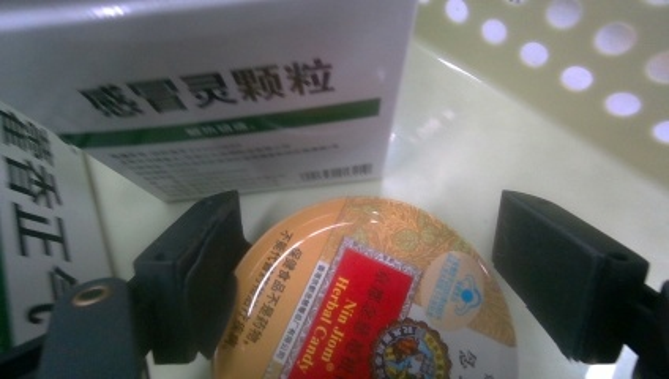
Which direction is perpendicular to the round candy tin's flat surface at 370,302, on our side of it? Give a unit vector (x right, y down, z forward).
[-0.02, -0.31, -0.95]
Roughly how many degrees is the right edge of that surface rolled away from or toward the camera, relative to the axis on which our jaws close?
1 degree toward
